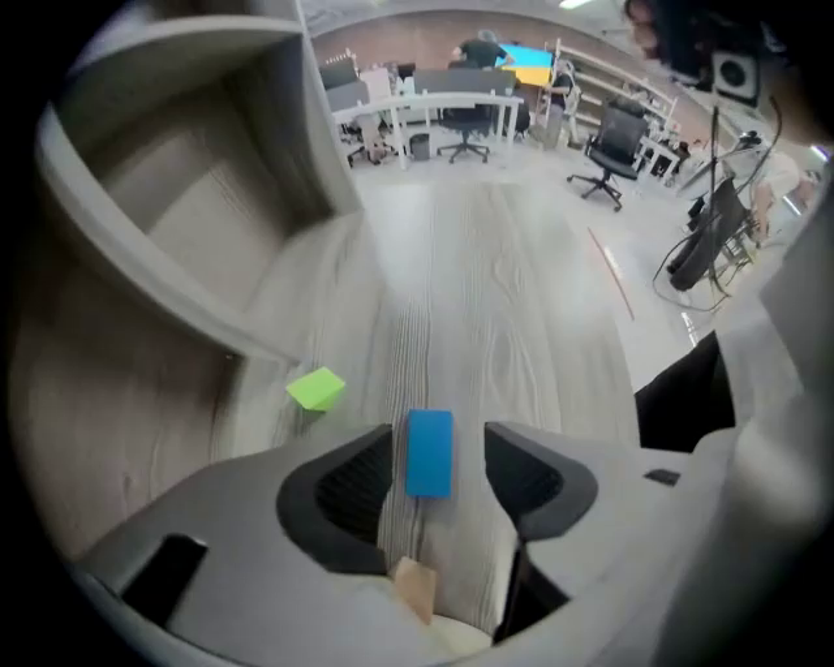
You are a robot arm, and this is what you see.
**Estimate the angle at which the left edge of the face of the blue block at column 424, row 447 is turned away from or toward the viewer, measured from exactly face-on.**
2 deg away.

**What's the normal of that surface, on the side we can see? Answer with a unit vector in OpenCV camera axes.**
[-0.07, -0.43, -0.90]

